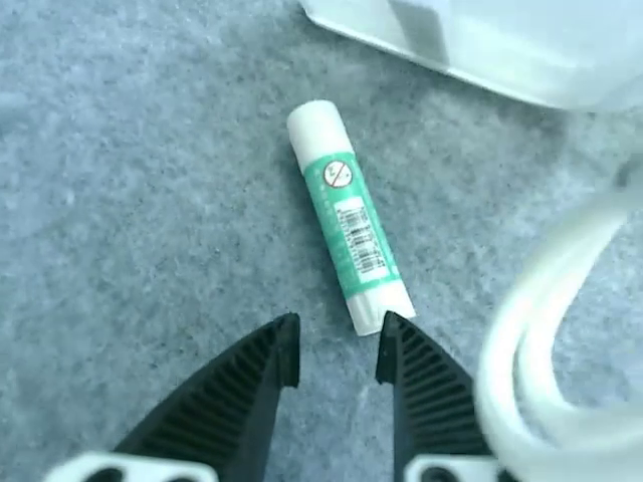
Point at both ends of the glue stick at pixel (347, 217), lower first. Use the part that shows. (387, 328) and (307, 103)
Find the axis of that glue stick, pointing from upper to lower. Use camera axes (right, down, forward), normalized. (0.31, 0.92, -0.23)
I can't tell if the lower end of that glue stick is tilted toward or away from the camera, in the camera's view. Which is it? Toward.
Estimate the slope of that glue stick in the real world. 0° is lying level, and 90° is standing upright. 3°.
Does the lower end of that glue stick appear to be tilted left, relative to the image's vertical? Nope.
